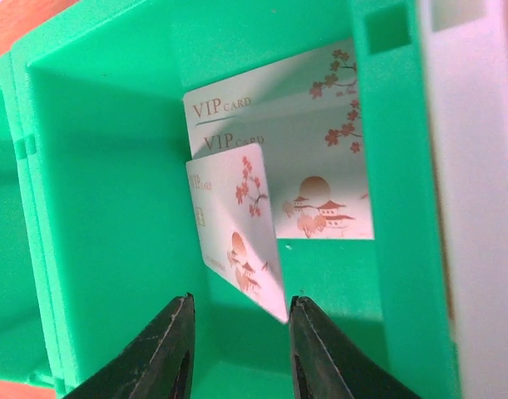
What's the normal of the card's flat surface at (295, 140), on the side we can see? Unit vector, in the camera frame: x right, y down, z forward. [-0.46, 0.15, -0.88]
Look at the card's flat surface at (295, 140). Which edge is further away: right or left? the left edge
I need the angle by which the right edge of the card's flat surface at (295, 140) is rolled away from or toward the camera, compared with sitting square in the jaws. toward the camera by 29°
